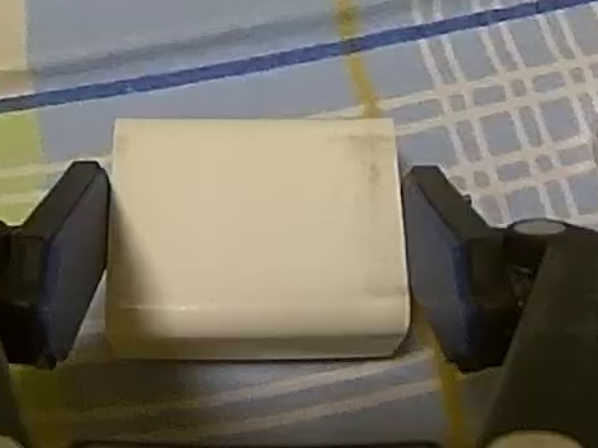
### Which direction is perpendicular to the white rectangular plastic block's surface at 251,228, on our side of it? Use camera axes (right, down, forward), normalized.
[0.06, -0.26, -0.96]

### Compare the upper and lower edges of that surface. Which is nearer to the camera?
Lower

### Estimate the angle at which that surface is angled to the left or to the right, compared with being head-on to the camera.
Right by 1°

